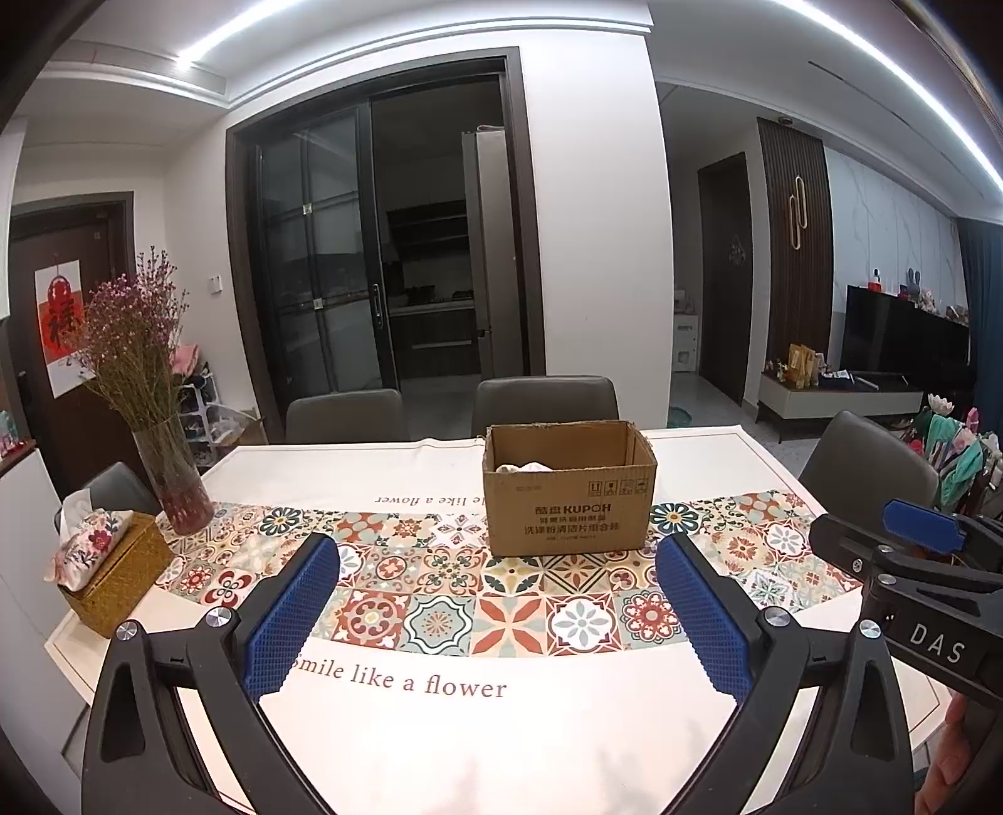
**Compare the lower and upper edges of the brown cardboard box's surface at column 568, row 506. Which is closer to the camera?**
the upper edge

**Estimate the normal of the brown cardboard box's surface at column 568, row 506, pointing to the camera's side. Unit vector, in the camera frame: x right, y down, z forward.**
(-0.06, 0.38, -0.92)

